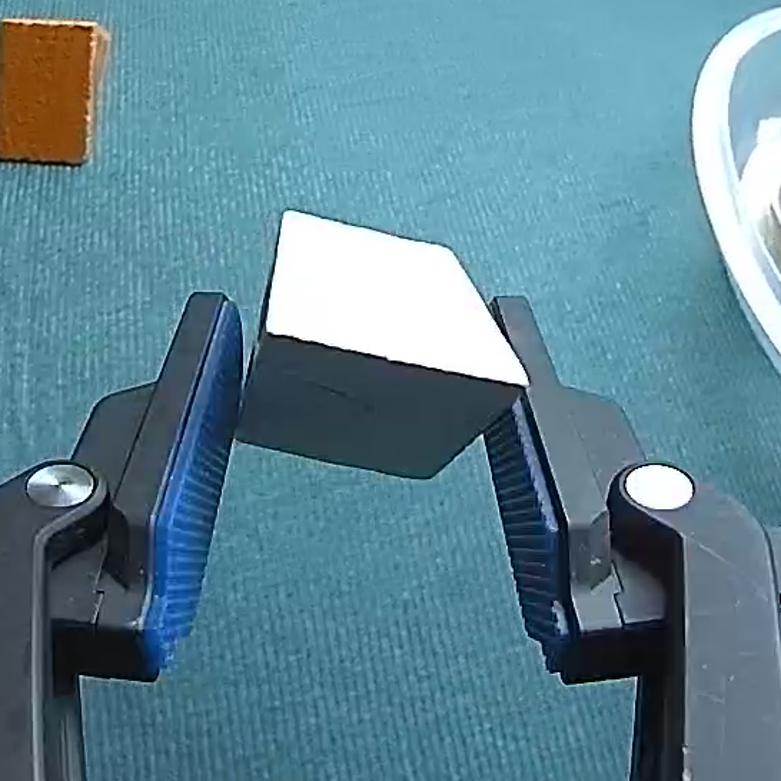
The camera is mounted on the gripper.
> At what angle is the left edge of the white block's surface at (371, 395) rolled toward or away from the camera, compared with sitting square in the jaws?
8 degrees away
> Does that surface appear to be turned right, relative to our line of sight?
Nope
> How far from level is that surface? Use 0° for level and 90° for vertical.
88 degrees
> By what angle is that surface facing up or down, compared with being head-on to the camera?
59 degrees down
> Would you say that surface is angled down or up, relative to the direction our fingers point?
Down
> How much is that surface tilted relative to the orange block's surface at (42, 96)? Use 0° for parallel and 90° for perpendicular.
44 degrees
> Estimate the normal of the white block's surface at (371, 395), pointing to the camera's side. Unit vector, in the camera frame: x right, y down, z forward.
x=-0.10, y=0.85, z=-0.52
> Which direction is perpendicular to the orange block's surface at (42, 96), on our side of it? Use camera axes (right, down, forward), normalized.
x=0.21, y=0.30, z=-0.93
